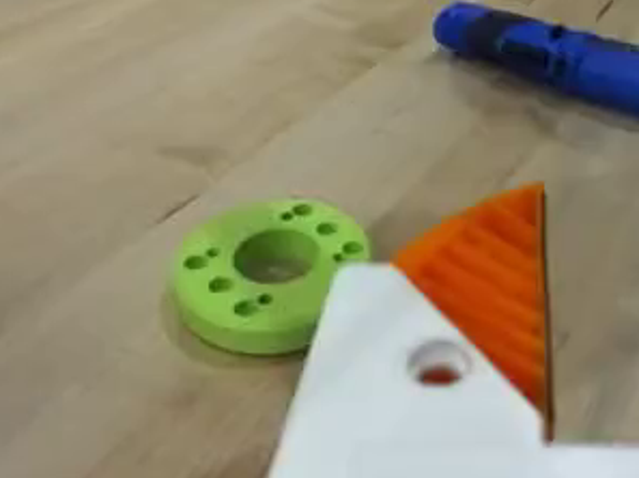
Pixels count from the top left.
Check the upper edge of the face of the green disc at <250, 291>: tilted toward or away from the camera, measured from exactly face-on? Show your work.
Normal (right, down, forward): [-0.04, -0.75, -0.66]
Result: away from the camera
